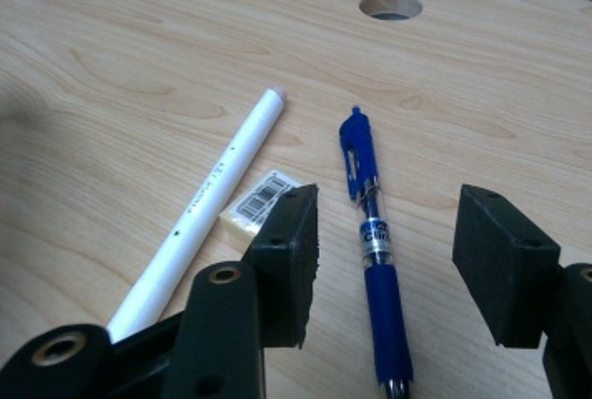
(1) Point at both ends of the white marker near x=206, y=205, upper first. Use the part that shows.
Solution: x=280, y=88 and x=120, y=344
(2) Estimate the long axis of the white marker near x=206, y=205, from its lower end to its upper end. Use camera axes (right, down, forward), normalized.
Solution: (0.34, -0.77, 0.54)
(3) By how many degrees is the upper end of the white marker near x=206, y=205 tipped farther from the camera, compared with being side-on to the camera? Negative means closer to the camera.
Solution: 30
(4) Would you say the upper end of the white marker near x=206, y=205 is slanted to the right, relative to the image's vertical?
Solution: yes
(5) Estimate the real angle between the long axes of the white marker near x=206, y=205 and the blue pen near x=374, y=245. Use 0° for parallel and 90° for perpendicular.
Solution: 20 deg
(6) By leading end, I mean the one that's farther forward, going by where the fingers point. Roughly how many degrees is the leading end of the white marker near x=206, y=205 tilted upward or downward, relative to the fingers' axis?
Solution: up by 35 deg
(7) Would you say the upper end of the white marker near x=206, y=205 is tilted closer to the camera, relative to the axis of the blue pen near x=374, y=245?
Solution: yes
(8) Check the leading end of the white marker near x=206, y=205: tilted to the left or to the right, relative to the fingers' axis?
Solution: right
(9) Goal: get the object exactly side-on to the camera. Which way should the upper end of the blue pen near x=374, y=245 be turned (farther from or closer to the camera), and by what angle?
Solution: turn it closer to the camera by 36 deg
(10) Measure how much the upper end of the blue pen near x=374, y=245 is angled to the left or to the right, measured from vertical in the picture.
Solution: left by 9 deg
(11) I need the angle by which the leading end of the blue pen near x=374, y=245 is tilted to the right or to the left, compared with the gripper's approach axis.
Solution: left by 7 deg
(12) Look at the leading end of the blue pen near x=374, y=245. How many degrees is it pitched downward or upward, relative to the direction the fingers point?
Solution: up by 33 deg
